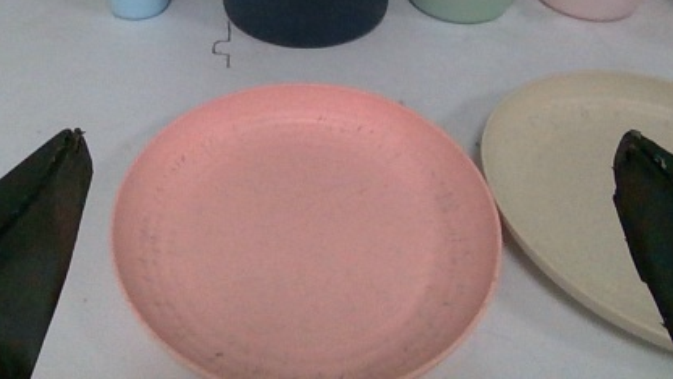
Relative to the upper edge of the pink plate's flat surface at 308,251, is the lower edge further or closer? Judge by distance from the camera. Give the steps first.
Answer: Normal (right, down, forward): [0.07, -0.67, -0.74]
Result: Closer.
